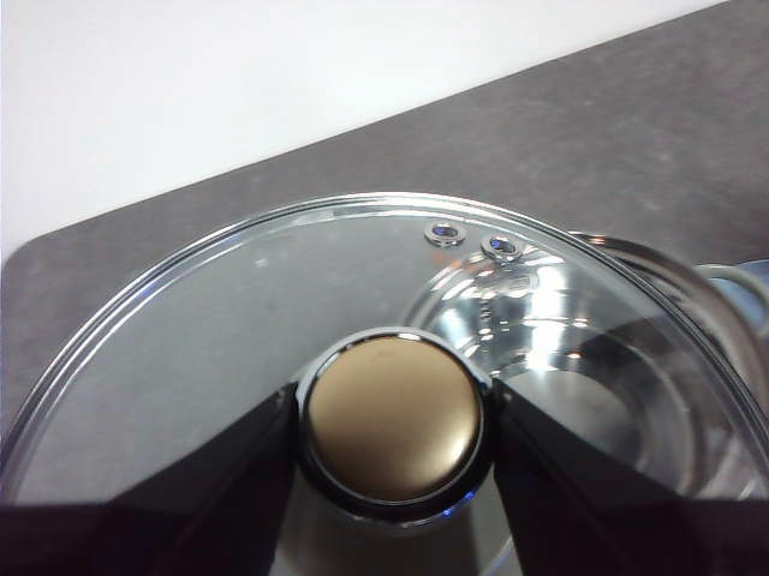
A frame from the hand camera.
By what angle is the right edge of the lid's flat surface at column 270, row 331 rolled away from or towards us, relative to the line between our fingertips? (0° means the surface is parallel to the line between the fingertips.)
0 degrees

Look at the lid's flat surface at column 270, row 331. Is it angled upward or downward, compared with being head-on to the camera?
up

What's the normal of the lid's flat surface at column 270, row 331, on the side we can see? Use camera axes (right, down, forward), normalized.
x=-0.02, y=-0.49, z=-0.87

